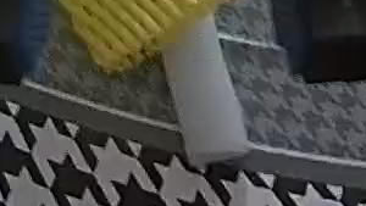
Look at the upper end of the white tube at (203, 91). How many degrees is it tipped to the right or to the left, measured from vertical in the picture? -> Left by 13°.
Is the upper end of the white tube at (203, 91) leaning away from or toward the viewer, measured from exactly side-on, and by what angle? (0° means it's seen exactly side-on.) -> Away by 20°.
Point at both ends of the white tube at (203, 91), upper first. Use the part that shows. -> (187, 19) and (220, 162)
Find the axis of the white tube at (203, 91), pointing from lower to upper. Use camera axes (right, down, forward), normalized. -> (-0.18, -0.93, 0.33)
